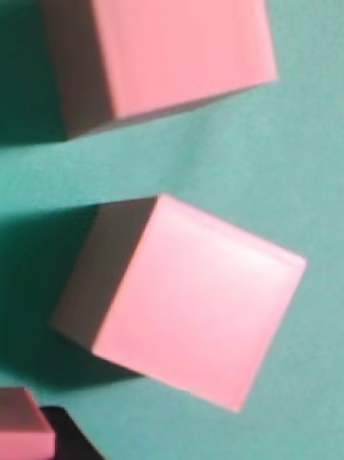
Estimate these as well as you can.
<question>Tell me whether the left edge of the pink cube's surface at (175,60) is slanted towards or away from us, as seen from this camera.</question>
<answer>Towards us</answer>
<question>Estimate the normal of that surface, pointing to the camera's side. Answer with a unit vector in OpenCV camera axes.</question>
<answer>x=0.42, y=0.03, z=-0.91</answer>
